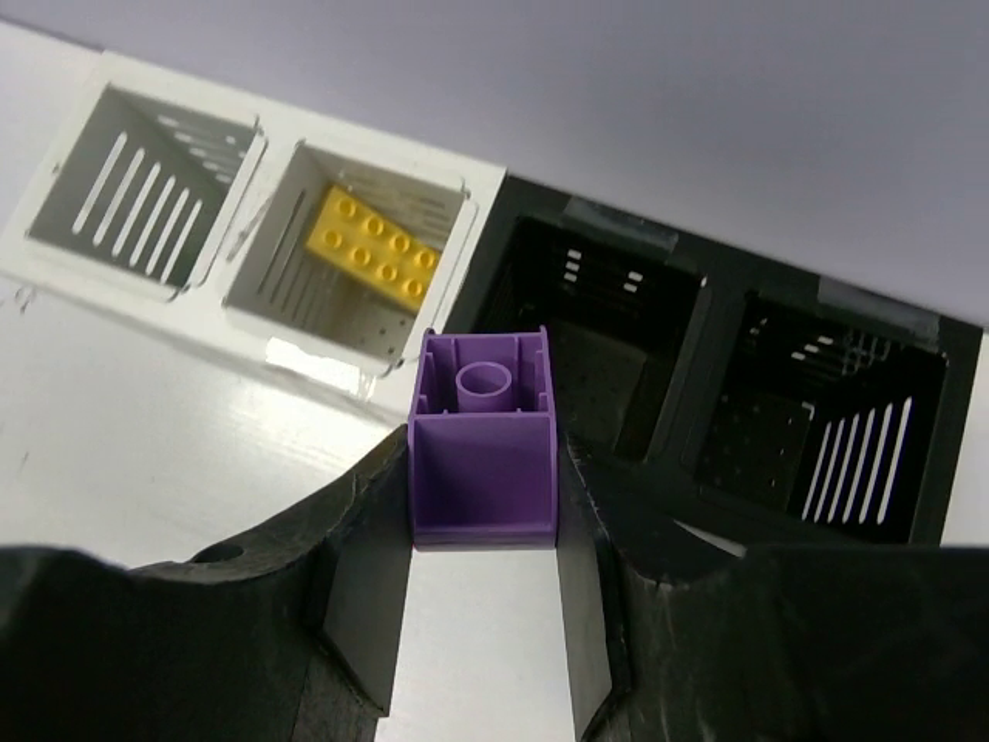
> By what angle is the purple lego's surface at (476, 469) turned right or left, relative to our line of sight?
Left by 2°
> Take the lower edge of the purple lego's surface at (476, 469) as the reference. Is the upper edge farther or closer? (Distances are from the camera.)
Closer
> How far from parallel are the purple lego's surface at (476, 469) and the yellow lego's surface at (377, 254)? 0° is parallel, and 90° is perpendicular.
37°
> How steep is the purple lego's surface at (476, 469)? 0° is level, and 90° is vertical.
21°
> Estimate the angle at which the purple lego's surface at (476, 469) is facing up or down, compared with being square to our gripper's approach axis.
Up by 42°
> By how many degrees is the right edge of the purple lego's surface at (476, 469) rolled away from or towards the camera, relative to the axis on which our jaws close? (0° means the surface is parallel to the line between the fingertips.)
Away by 2°
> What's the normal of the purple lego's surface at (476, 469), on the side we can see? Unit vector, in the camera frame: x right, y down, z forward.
[-0.01, 0.14, -0.99]
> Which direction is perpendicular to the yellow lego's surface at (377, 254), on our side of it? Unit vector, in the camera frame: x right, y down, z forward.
[0.60, 0.05, -0.80]
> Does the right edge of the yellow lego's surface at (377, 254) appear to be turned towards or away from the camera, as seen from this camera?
Away
